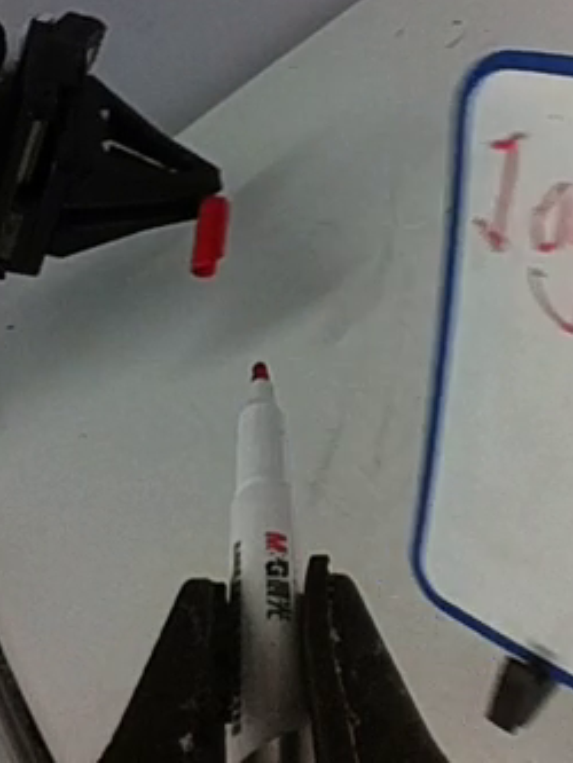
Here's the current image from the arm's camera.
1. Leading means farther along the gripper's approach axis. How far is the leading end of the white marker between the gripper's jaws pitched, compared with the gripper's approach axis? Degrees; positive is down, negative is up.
10
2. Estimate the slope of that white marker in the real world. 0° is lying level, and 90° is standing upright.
21°
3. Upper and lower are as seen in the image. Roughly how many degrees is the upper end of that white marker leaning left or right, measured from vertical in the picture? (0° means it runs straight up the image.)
1° left
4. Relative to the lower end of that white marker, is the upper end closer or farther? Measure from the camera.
Farther
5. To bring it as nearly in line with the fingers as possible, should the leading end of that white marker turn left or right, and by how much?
0°
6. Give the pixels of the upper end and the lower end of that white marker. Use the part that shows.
262,365 and 269,761
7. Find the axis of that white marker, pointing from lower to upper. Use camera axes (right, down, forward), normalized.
x=-0.03, y=-0.48, z=0.88
